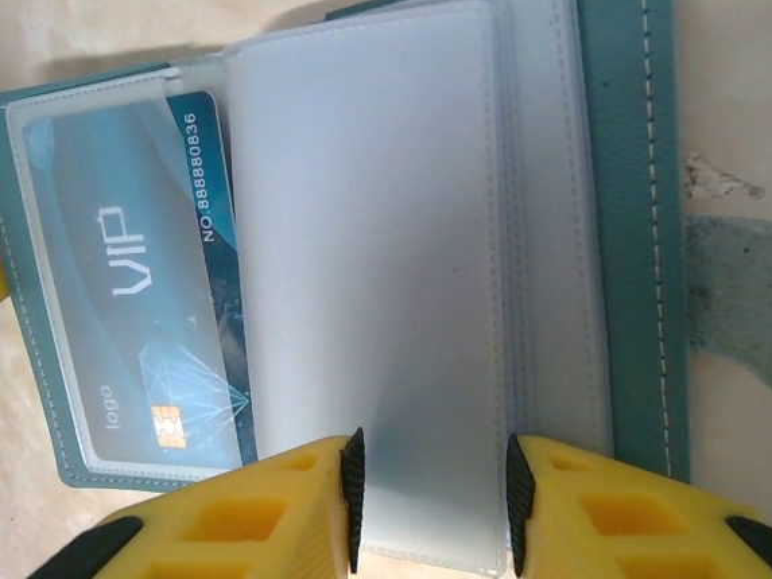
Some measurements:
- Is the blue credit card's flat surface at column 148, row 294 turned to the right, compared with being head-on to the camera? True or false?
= false
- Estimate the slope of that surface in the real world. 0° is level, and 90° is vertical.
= 8°
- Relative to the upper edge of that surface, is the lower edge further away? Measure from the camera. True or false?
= true
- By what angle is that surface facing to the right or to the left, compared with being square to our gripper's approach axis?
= 19° to the left
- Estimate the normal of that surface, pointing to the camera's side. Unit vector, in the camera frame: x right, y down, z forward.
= [-0.39, 0.22, -0.89]
